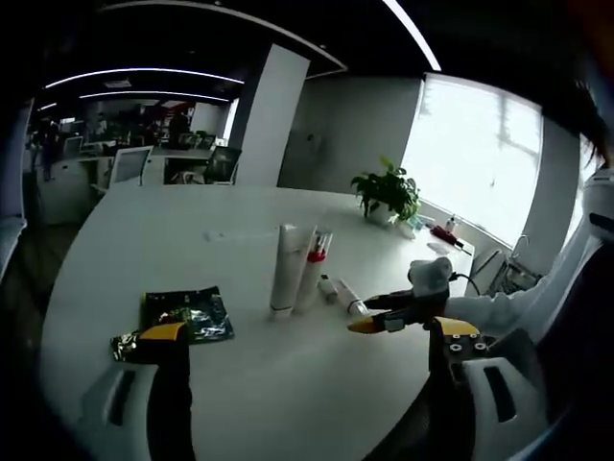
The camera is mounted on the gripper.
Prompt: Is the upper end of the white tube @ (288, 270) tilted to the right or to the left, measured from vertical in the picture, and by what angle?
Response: 11° right

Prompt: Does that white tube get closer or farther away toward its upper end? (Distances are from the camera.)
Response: closer

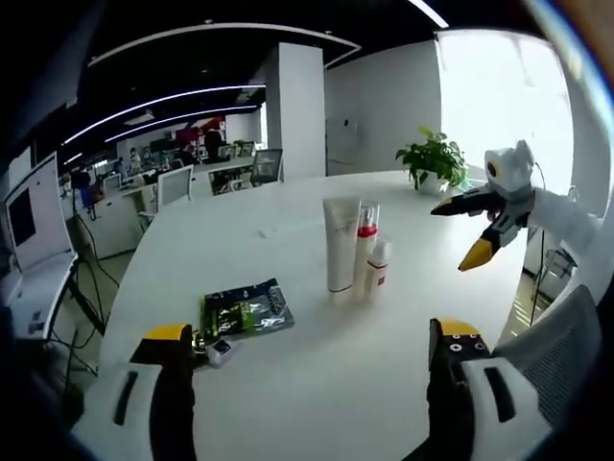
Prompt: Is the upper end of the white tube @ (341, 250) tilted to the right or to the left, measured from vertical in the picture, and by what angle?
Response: 0°

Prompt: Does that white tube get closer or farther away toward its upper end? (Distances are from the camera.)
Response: closer

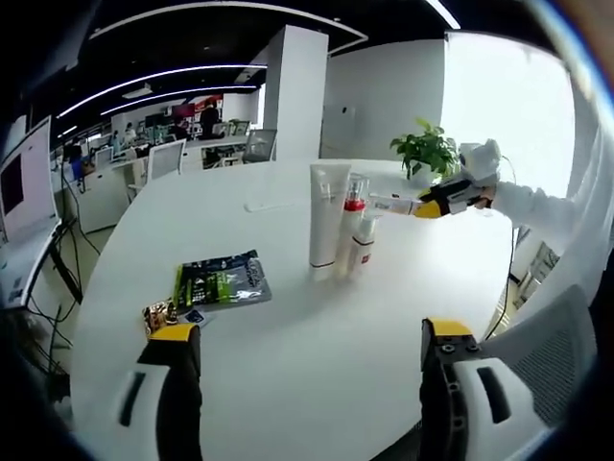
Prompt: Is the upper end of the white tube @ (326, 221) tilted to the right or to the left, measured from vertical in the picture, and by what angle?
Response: 6° right

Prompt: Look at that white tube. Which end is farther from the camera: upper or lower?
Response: lower

